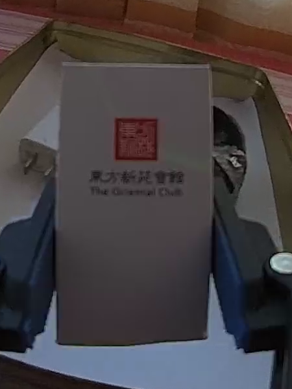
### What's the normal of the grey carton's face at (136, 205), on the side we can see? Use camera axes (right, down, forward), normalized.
x=0.09, y=0.06, z=-0.99

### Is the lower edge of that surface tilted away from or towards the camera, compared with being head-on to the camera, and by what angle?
5 deg away.

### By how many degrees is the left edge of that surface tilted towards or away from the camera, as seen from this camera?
4 deg towards.

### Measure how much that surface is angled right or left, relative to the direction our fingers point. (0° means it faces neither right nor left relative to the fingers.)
3 deg right.

